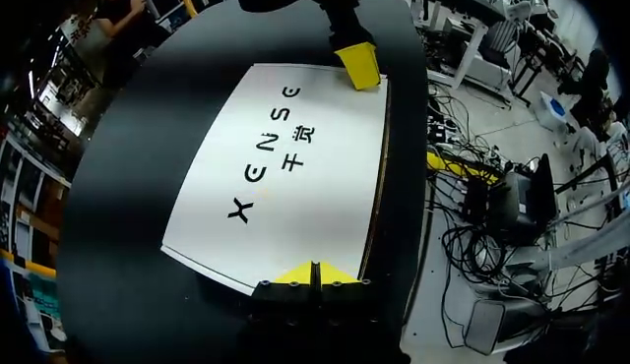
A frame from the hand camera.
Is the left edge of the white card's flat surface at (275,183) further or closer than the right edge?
Further.
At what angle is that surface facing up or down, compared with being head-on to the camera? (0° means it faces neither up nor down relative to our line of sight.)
25° up.
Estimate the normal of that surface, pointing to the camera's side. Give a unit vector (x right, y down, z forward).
x=-0.10, y=-0.41, z=-0.91
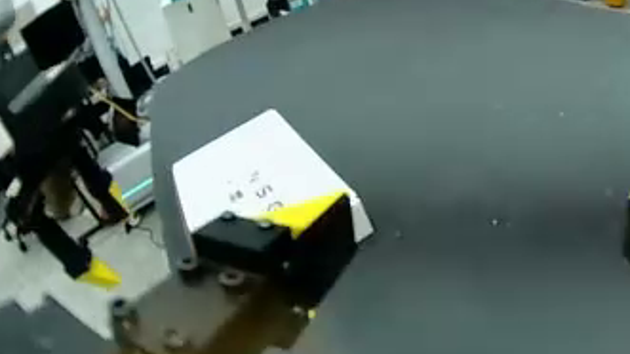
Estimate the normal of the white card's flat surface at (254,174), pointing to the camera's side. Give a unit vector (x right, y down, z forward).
x=-0.35, y=-0.72, z=-0.60
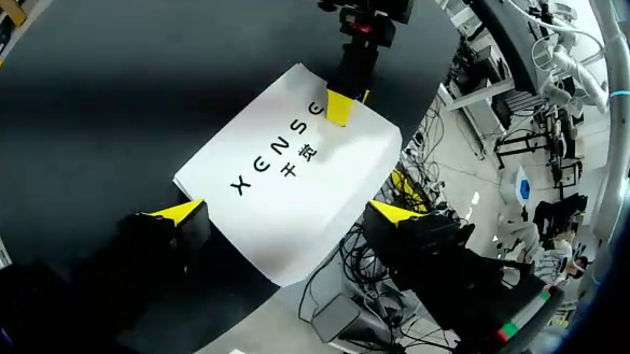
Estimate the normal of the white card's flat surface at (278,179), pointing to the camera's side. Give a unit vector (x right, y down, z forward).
x=-0.01, y=-0.30, z=-0.95
